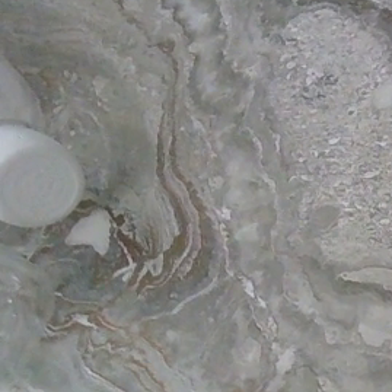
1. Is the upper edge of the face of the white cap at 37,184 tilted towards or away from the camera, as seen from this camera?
Towards the camera
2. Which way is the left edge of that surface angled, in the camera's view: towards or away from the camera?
Towards the camera
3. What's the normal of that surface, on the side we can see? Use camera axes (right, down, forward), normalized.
(0.55, 0.33, -0.77)
